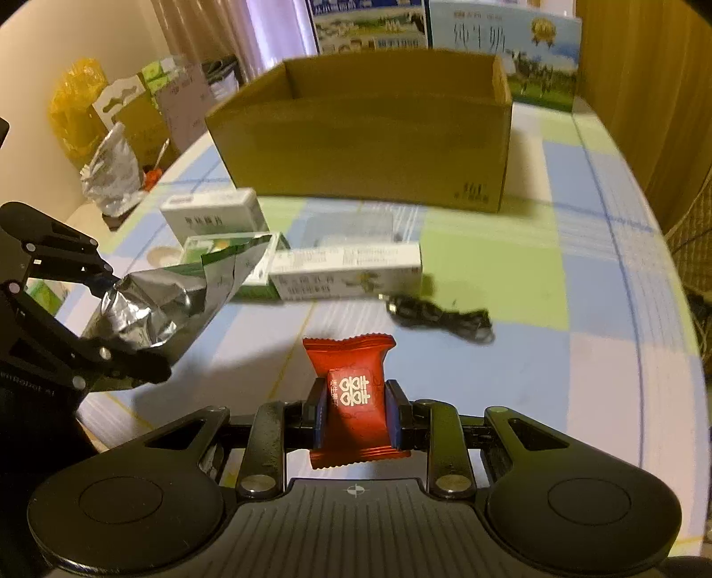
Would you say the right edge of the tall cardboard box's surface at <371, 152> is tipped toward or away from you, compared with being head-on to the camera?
Toward.
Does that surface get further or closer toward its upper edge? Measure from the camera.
Closer.
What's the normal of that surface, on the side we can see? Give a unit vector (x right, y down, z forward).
[-0.29, 0.80, -0.53]
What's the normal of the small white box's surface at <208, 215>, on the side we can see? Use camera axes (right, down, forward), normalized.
[-0.24, 0.73, -0.64]
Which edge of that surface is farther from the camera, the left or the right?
Left.
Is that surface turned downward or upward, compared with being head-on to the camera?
Down.
